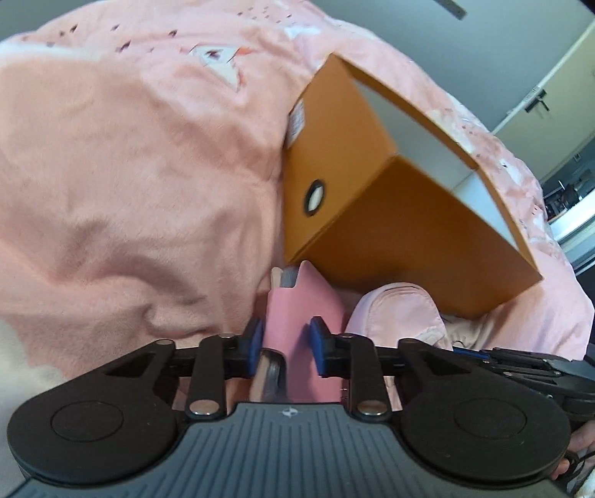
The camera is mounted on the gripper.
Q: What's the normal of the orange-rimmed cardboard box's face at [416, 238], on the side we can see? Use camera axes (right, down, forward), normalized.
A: [0.02, 0.76, -0.65]
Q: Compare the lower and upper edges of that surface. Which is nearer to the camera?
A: upper
